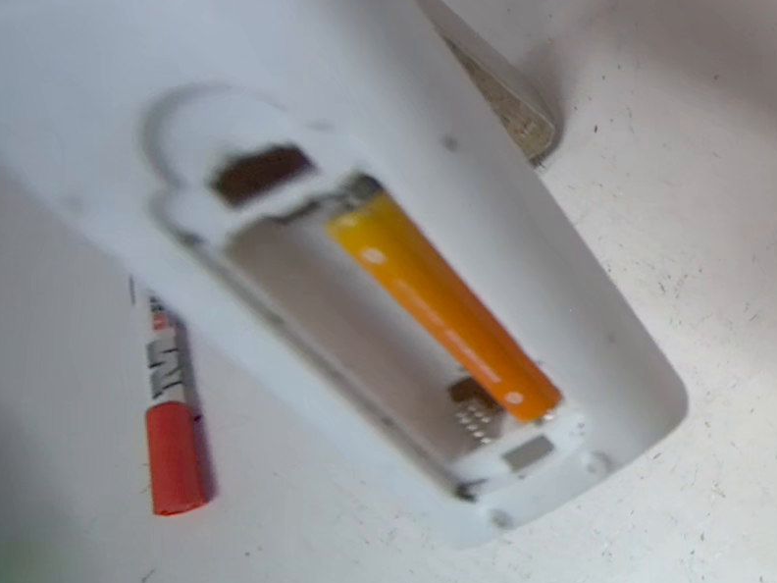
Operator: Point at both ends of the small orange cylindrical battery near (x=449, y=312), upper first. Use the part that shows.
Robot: (x=340, y=195) and (x=545, y=415)
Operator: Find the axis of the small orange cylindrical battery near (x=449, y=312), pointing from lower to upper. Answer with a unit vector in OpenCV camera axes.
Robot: x=-0.61, y=-0.74, z=-0.29
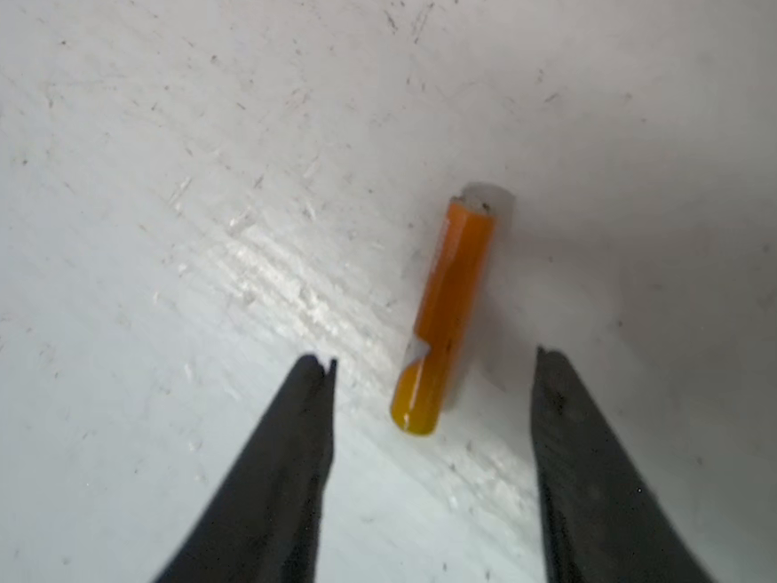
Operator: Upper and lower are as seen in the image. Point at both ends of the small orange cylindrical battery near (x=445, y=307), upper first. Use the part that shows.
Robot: (x=478, y=197) and (x=408, y=432)
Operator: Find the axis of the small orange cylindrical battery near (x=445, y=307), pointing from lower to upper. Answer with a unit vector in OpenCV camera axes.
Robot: x=0.30, y=-0.90, z=-0.31
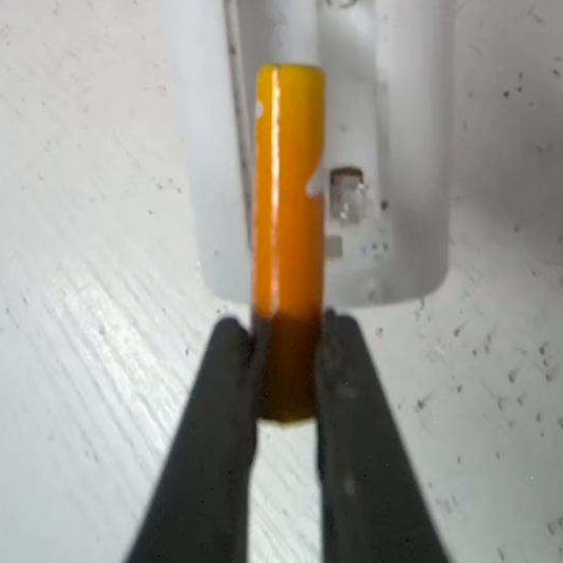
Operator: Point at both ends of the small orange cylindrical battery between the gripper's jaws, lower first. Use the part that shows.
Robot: (x=291, y=421) and (x=287, y=65)
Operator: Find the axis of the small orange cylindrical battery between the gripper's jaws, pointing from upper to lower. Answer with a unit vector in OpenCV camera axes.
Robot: x=0.01, y=0.98, z=0.20
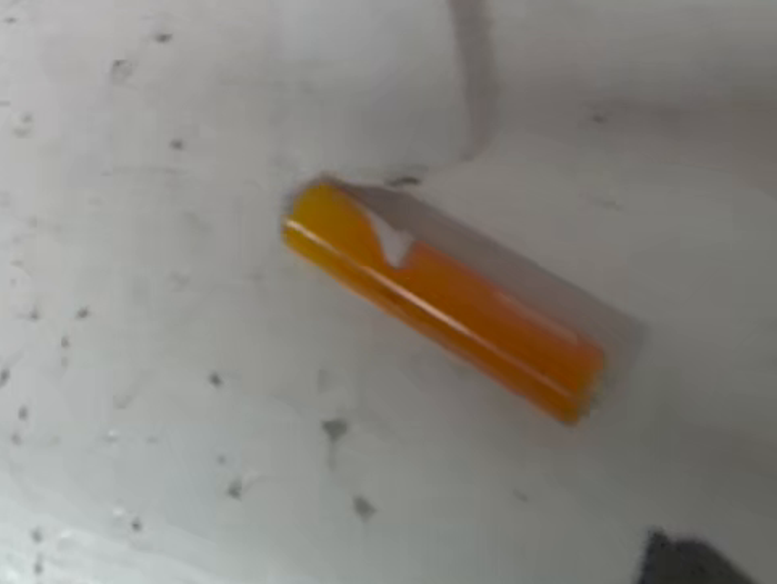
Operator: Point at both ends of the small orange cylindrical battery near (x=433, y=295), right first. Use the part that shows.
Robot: (x=594, y=394) and (x=289, y=207)
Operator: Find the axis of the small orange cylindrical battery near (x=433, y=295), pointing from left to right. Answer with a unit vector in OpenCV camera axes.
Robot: x=0.85, y=0.48, z=-0.21
